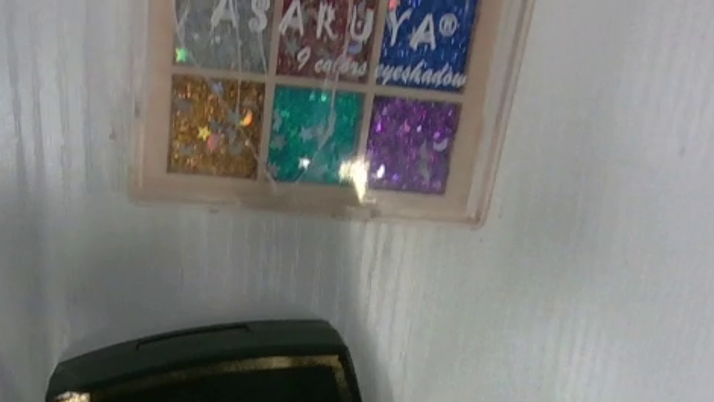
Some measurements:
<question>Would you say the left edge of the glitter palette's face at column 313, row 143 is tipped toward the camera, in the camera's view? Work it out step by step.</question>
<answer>Normal (right, down, forward): [0.29, 0.09, -0.95]
Result: yes</answer>
